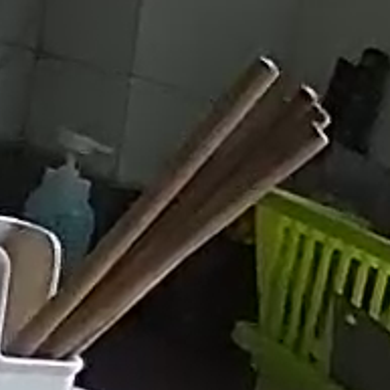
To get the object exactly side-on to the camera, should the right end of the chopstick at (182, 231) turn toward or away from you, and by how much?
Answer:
Turn it 5° away from me.
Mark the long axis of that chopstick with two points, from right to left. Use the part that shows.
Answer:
(318, 98) and (42, 365)
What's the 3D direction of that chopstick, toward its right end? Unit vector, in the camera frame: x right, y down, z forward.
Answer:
(0.73, -0.68, -0.06)
